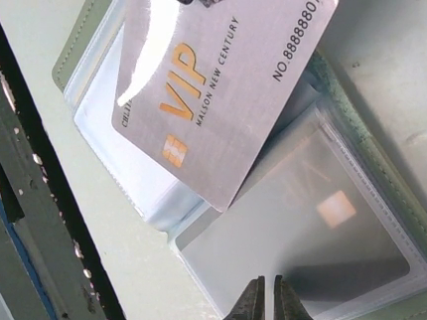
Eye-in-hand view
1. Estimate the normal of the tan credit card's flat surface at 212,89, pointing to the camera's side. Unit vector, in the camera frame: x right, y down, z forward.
x=-0.57, y=0.41, z=-0.71
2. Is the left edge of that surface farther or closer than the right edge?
farther
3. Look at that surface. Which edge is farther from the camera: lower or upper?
lower
